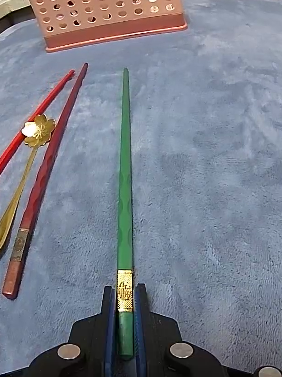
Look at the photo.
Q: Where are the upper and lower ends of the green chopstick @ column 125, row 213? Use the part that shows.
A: column 126, row 68 and column 124, row 359
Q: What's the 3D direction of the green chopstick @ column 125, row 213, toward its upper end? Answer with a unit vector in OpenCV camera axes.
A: [-0.03, -0.75, 0.66]
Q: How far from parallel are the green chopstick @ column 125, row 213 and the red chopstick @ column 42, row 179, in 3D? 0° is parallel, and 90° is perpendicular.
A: 5°
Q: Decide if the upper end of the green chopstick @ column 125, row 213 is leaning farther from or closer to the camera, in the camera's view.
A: farther
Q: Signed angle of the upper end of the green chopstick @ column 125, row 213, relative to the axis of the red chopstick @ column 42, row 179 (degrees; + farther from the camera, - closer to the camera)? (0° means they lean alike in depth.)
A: 2
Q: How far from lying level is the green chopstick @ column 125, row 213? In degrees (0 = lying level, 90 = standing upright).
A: 1°
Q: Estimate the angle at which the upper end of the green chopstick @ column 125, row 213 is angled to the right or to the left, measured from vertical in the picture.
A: 0°
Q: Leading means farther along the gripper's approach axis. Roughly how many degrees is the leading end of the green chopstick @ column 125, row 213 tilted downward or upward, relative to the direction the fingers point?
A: 41° up
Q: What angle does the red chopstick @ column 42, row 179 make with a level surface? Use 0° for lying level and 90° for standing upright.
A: 1°
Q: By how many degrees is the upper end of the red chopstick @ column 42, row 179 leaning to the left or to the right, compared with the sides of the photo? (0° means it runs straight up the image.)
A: 19° right
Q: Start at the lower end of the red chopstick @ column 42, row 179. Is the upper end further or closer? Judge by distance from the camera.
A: further
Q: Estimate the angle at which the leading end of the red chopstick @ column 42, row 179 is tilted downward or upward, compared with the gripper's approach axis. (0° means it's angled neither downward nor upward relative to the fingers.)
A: 43° up
